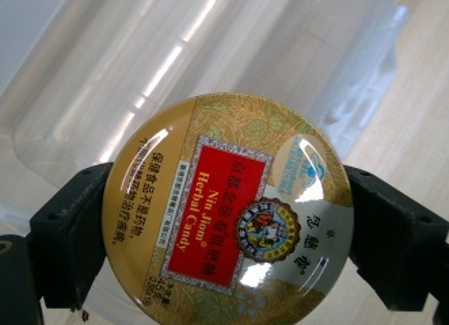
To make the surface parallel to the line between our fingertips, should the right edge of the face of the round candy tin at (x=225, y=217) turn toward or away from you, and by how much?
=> turn it 1 degree away from me
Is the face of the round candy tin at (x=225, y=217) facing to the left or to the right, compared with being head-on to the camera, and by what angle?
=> 4 degrees right
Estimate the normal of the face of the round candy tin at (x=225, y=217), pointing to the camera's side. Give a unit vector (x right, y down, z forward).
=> [0.07, 0.01, -1.00]
